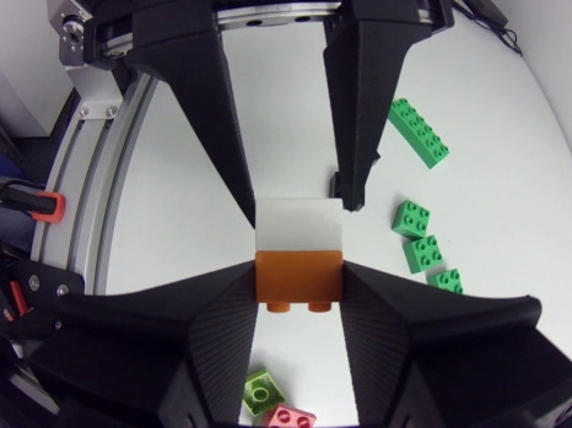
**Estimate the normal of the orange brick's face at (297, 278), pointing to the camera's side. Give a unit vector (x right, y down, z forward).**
(-0.02, -0.06, -1.00)

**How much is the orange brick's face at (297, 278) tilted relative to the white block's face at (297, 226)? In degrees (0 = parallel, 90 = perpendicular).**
1°

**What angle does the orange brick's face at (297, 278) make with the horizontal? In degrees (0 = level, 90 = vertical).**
17°

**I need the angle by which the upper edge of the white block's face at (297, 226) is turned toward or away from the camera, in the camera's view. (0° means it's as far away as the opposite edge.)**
Away by 2°

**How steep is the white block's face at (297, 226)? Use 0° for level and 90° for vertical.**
16°

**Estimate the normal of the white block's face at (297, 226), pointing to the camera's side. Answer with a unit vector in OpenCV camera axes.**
(-0.02, -0.08, -1.00)

